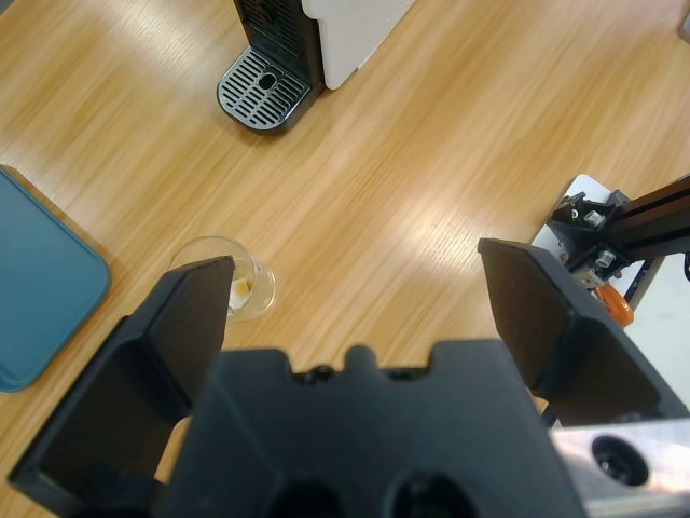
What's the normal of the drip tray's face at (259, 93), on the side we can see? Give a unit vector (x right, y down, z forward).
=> (-0.01, -0.16, -0.99)
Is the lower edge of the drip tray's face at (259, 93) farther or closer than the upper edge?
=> Closer.
